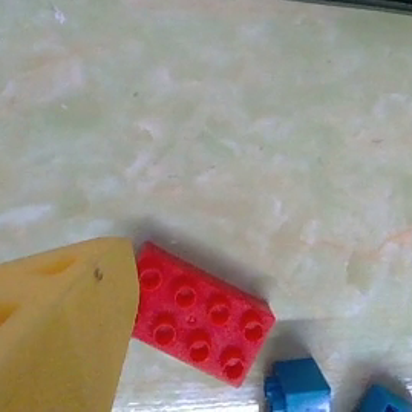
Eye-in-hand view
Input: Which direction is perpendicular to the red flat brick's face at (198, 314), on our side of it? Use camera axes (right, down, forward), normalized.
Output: (0.08, 0.12, -0.99)
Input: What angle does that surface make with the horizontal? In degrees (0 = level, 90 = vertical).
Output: 2 deg
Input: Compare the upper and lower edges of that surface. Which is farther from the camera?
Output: lower
